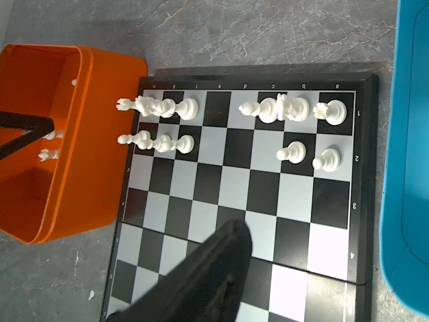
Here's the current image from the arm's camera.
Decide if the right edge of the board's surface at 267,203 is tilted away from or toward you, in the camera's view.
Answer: toward me
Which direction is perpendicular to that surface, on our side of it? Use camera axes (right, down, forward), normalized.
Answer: x=-0.75, y=0.05, z=-0.66
